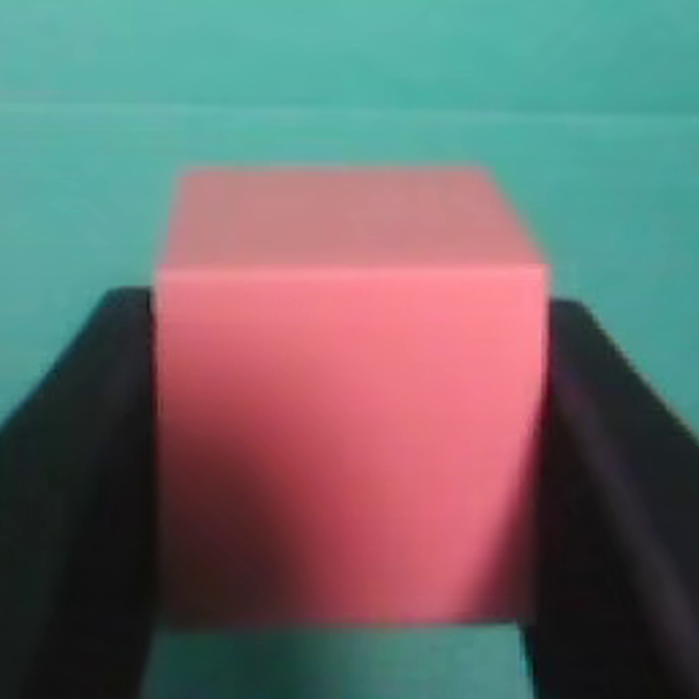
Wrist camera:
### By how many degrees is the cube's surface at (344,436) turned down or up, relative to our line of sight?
25° down

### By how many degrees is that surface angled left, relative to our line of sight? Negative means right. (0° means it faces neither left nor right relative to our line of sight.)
-2

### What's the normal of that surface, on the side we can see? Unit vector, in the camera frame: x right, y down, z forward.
(0.04, 0.36, -0.93)

